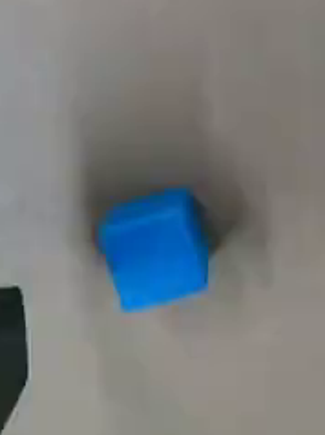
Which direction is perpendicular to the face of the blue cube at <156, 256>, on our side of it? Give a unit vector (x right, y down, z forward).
(-0.10, 0.33, -0.94)
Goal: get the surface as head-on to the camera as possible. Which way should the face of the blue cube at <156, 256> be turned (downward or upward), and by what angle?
Turn it 22° up.
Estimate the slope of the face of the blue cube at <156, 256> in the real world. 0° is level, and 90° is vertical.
2°.
